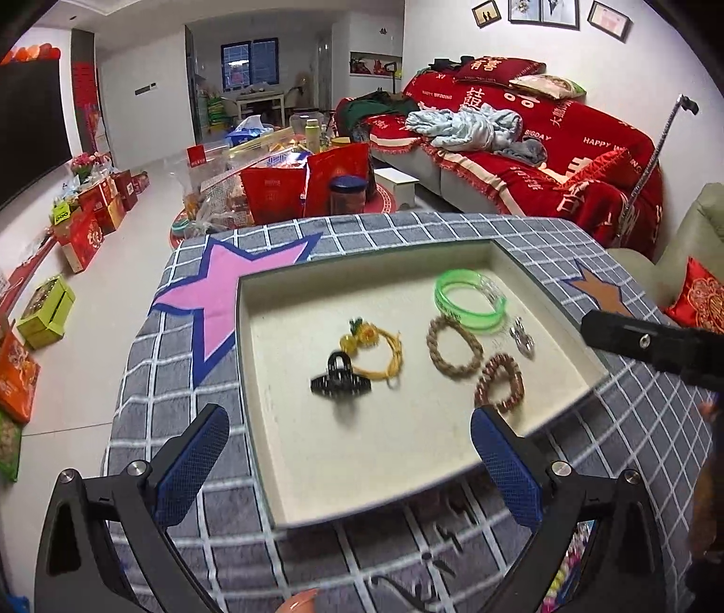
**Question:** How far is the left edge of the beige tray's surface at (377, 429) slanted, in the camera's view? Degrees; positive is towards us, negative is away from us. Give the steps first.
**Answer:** Normal (right, down, forward): (0.04, -0.72, -0.69)
Result: 6

